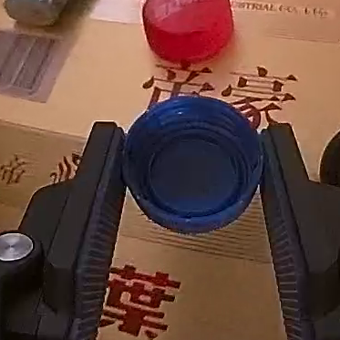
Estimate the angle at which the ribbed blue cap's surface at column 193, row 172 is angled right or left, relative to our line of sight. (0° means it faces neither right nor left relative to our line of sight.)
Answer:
7 degrees left
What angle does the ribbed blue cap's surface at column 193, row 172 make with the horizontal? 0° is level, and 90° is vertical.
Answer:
20 degrees
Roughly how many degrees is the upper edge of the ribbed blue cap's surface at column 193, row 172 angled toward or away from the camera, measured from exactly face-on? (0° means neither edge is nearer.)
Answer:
3 degrees away
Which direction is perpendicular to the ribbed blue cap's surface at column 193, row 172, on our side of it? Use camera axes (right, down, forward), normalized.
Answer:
[-0.16, -0.06, -0.99]
